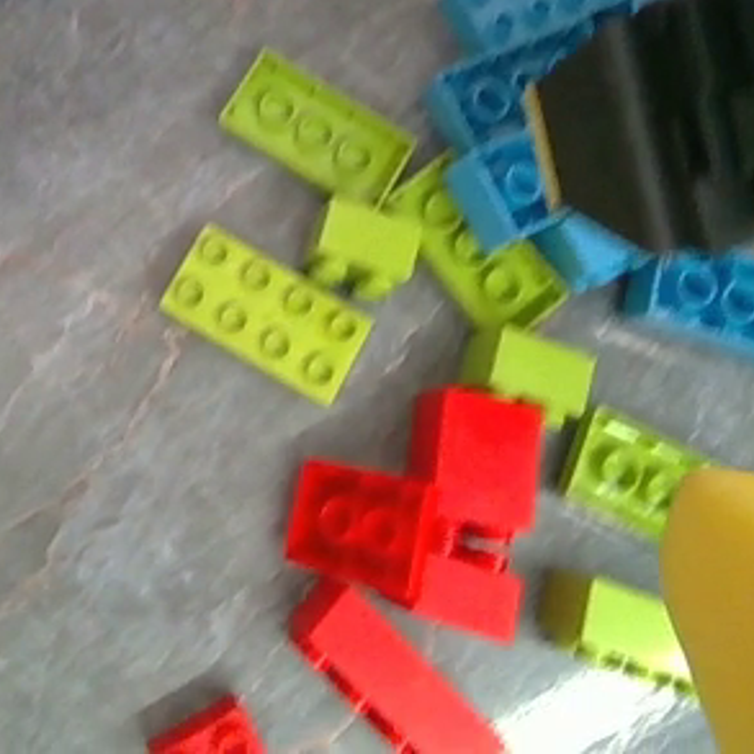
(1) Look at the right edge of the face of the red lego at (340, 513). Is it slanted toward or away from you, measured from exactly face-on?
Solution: toward me
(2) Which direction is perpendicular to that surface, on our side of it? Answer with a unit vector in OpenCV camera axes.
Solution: [-0.49, -0.18, -0.85]
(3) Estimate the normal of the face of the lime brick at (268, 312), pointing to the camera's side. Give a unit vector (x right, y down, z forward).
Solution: [0.25, -0.07, -0.96]
